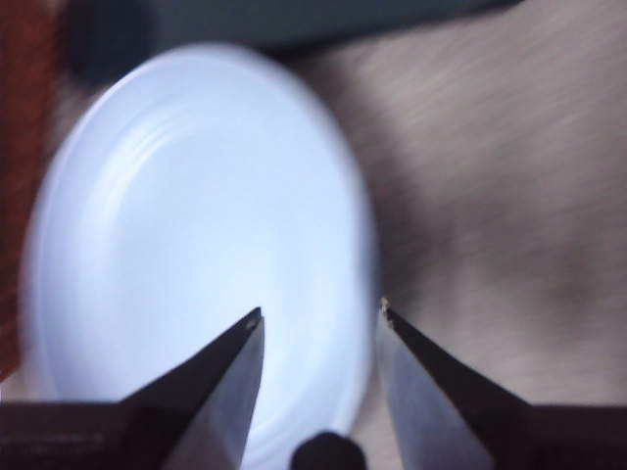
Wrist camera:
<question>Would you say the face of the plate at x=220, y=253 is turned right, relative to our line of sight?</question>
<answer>No</answer>
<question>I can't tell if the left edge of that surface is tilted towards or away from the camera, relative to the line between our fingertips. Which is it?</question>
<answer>Away</answer>
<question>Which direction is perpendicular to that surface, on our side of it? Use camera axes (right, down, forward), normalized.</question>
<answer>[-0.49, -0.01, -0.87]</answer>
